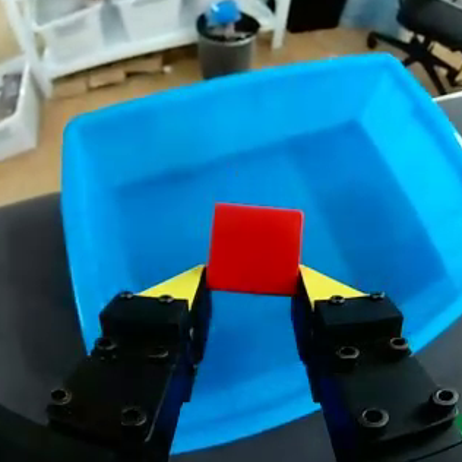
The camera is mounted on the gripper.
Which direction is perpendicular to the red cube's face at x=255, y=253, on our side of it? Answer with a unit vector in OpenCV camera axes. [-0.11, -0.01, -0.99]
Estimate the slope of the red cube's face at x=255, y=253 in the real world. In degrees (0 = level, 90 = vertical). 19 deg.
